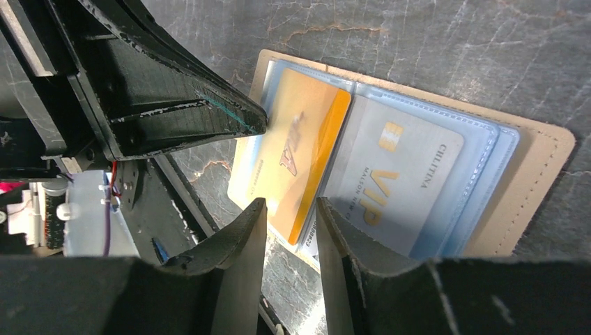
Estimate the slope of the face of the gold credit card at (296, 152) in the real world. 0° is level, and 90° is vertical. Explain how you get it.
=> Normal (right, down, forward): [-0.71, 0.02, -0.70]
Up: [-0.70, 0.04, -0.72]
Result: 2 deg.
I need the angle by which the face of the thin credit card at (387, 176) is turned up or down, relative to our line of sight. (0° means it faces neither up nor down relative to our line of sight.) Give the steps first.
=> Normal (right, down, forward): [-0.72, 0.05, -0.70]
Result: 5 deg down.
